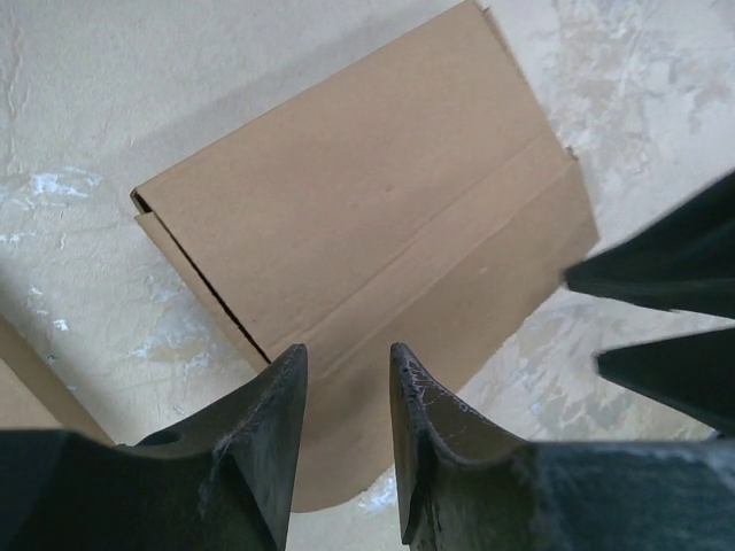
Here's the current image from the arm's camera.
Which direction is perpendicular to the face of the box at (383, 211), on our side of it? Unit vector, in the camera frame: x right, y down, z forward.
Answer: x=0.36, y=-0.09, z=-0.93
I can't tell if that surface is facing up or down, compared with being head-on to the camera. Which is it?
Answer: up
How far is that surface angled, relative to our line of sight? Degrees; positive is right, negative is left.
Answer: 24
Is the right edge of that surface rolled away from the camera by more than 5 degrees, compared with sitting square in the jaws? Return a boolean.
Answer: true
